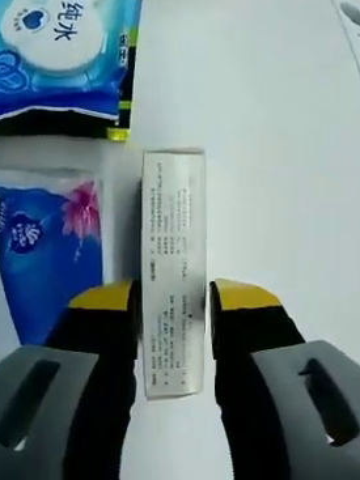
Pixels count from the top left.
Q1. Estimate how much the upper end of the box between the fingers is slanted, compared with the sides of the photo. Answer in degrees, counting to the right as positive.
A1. 0

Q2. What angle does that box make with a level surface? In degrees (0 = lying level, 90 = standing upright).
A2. 6°

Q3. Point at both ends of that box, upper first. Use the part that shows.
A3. (172, 150) and (174, 398)

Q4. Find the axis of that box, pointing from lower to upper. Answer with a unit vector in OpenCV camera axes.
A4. [-0.01, -1.00, 0.03]

